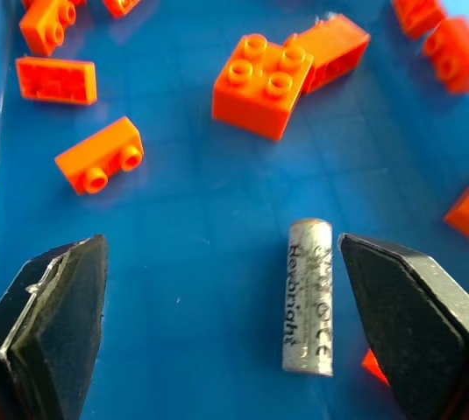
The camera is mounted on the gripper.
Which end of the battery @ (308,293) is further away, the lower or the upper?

Upper

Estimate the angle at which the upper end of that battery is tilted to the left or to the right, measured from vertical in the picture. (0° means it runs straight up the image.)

2° right

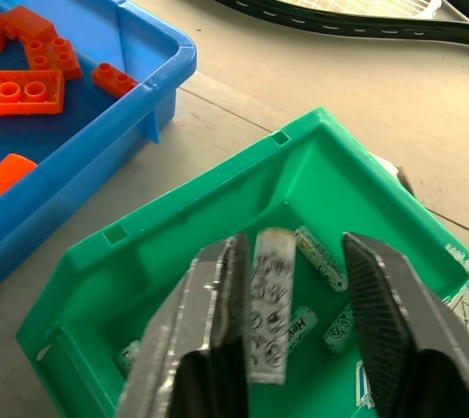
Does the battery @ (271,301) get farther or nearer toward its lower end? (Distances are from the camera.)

Nearer

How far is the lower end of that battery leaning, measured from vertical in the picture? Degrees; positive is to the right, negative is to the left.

-2

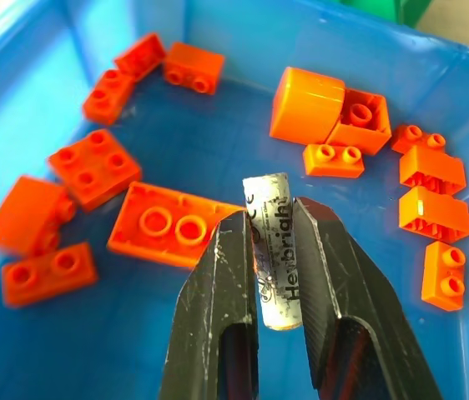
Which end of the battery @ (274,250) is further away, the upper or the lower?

Lower

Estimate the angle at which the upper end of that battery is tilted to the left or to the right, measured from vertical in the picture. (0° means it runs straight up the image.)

6° left

